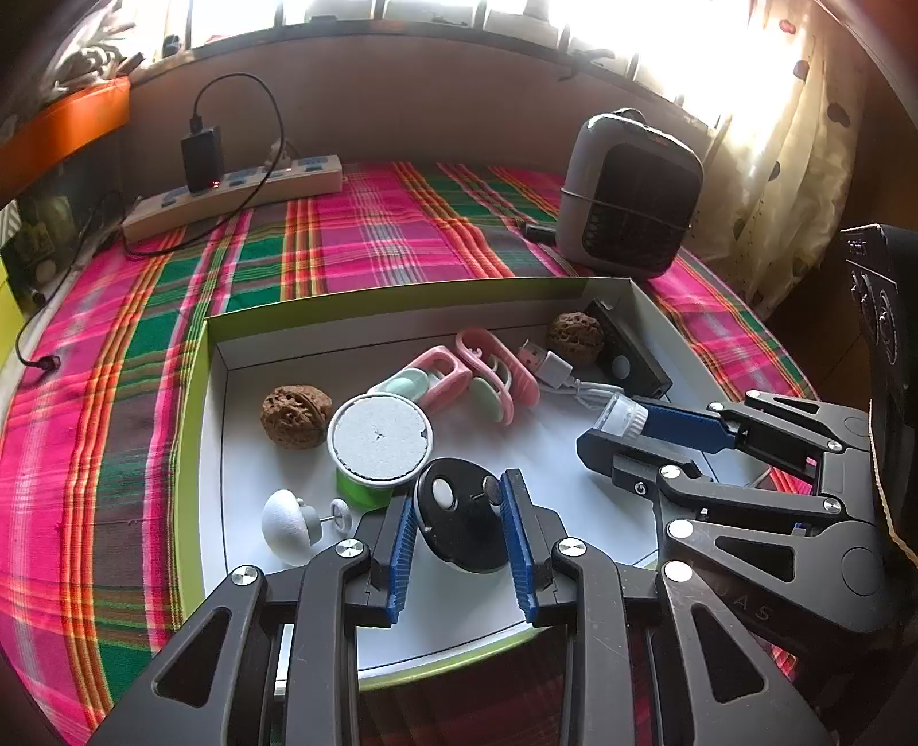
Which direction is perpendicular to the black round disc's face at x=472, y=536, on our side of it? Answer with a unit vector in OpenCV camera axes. [0.56, -0.39, -0.74]
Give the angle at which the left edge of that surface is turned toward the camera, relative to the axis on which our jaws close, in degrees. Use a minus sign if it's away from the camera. 33
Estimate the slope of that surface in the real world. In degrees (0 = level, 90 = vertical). 28 degrees.
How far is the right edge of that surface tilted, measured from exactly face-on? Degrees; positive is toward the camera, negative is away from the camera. -36
